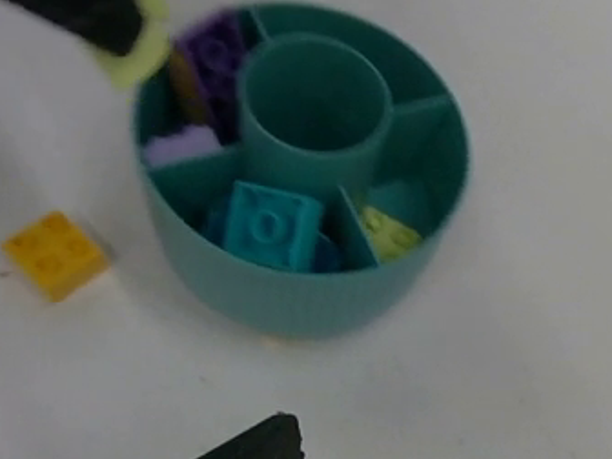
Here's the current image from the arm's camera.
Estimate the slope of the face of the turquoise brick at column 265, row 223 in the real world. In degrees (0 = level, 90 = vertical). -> 33°.
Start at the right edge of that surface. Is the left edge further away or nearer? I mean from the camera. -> Further away.
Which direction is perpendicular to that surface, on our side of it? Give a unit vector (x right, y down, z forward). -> x=-0.26, y=-0.06, z=-0.96
